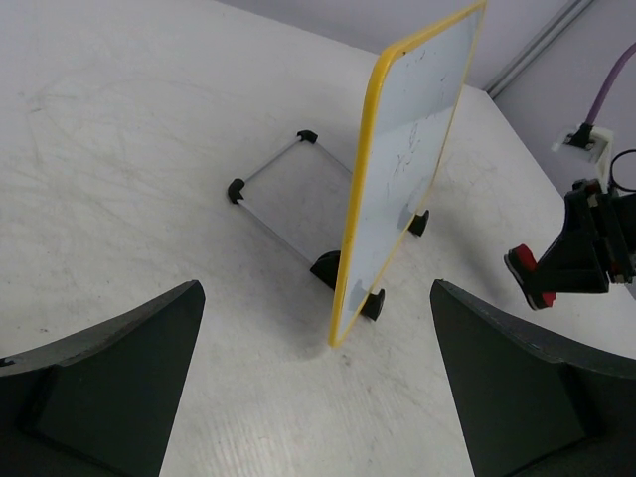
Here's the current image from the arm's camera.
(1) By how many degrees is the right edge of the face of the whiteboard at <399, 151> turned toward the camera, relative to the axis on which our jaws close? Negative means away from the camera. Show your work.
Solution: Normal (right, down, forward): x=0.88, y=0.35, z=-0.32
Line between the fingertips: x=1.00, y=0.00, z=-0.01
Result: -62
